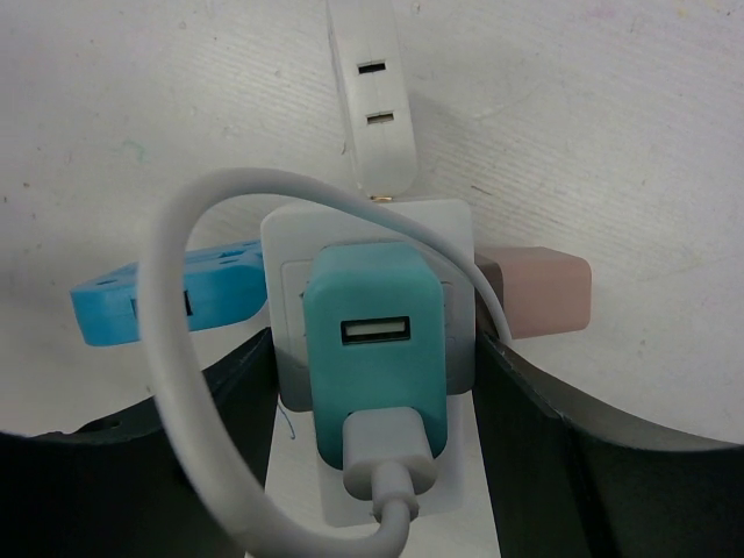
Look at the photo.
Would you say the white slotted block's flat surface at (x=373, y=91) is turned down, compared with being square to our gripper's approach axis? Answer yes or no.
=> No
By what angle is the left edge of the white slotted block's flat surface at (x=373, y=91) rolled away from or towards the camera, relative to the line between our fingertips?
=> 4 degrees towards
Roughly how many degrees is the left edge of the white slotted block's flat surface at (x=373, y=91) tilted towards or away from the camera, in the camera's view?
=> 3 degrees towards
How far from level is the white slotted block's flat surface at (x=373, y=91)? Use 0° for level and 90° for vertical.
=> 14 degrees
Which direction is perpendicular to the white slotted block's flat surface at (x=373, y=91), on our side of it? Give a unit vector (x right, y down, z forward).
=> [0.05, 0.20, -0.98]
